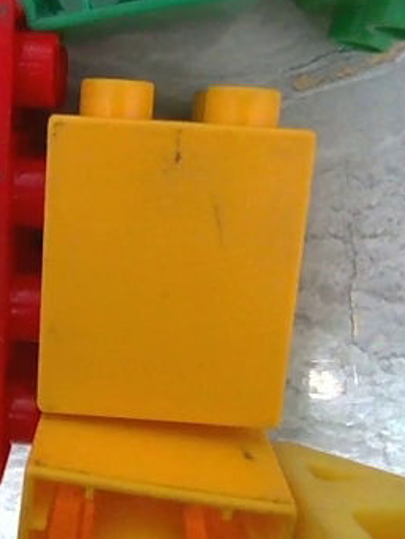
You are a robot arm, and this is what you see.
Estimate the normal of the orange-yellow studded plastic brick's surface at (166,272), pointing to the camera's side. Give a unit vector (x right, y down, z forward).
x=0.11, y=0.21, z=-0.97
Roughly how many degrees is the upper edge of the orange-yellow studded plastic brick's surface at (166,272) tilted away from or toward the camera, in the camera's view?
toward the camera by 13 degrees
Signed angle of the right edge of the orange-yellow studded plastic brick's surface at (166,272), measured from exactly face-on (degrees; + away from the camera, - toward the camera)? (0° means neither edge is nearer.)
3
